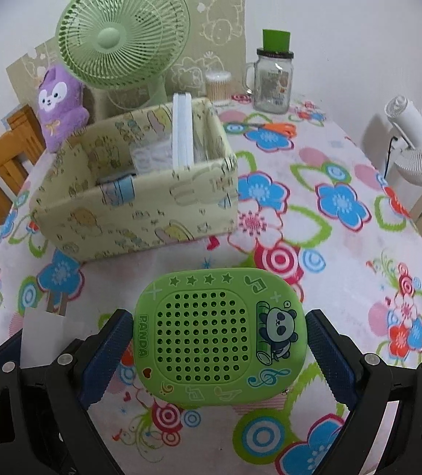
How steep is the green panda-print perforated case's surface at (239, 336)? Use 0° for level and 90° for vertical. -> 5°
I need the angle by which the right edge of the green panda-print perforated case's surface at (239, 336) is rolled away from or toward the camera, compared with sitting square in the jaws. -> toward by 3°
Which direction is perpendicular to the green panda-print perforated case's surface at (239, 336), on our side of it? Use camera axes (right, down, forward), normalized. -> x=-0.08, y=-0.49, z=-0.87
